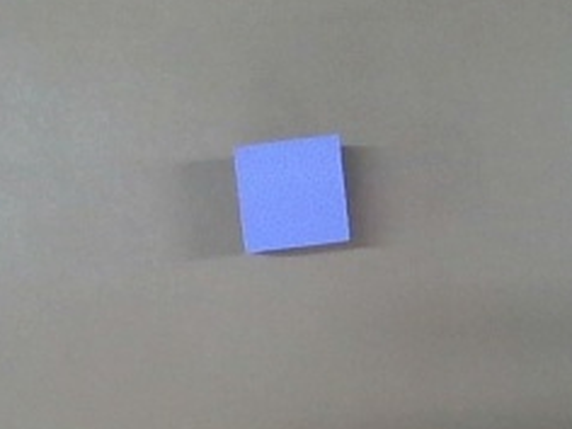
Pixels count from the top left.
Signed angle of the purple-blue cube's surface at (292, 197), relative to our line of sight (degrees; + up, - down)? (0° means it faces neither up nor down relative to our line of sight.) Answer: 3
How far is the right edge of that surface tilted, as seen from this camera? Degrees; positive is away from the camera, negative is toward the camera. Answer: 1
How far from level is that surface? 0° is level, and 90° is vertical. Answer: 1°.
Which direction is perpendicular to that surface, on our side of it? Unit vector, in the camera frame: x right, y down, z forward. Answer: (0.02, -0.03, -1.00)
